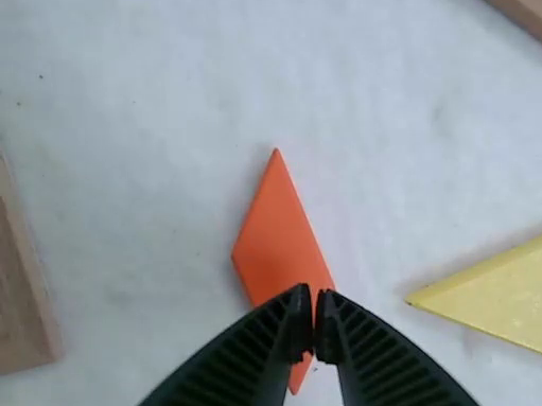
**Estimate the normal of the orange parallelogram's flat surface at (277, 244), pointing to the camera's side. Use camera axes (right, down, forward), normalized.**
x=-0.07, y=0.05, z=-1.00

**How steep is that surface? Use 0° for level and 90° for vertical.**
1°

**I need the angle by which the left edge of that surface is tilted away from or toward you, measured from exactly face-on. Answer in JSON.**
{"direction": "away", "degrees": 3}

